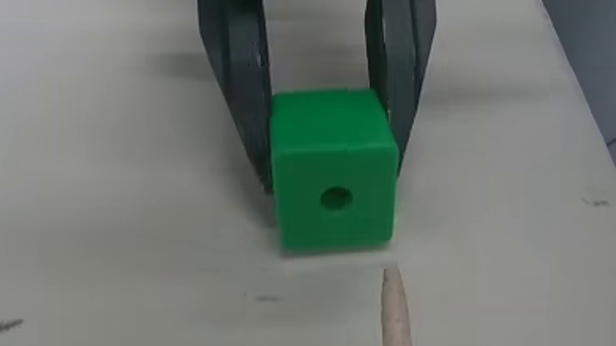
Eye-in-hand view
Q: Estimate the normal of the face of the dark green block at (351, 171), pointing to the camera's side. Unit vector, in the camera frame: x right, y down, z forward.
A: (0.09, 0.55, -0.83)
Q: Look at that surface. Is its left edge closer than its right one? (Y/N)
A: Y
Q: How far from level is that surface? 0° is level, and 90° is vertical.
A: 83°.
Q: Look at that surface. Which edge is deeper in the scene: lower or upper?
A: Lower.
